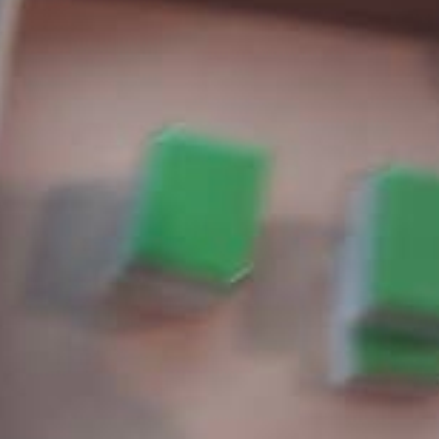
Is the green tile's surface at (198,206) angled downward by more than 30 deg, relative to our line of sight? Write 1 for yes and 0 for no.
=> 0
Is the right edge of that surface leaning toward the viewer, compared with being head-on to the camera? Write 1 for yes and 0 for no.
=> 0
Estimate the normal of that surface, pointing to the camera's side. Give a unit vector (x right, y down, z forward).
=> [0.26, -0.32, -0.91]
